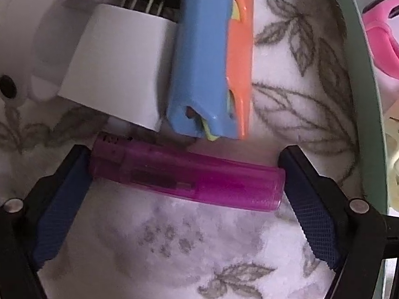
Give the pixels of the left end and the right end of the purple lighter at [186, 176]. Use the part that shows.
[91, 152] and [282, 192]

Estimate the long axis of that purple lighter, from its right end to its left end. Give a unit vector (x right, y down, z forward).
[-0.98, -0.20, 0.02]

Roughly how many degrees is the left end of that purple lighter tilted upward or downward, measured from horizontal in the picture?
Up by 12 degrees.

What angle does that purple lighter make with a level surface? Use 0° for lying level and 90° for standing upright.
1 degree.

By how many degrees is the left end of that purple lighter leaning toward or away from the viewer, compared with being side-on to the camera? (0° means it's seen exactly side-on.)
Away by 3 degrees.

